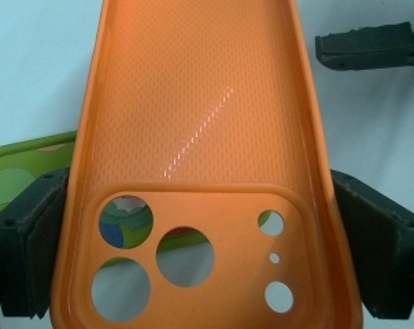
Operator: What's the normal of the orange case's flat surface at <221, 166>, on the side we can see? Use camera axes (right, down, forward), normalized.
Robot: x=0.08, y=-0.41, z=-0.91
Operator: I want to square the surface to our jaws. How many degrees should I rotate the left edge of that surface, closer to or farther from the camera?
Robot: turn it closer to the camera by 2°
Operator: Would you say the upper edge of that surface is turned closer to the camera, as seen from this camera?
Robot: no
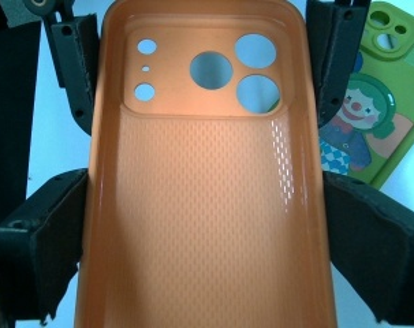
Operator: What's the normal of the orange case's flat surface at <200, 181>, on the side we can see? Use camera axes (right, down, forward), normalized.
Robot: x=0.11, y=-0.28, z=-0.95
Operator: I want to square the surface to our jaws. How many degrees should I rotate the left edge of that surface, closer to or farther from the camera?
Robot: 0°
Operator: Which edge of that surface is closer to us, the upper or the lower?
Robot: the lower edge
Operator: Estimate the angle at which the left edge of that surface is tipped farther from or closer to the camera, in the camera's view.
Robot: closer to the camera by 5°
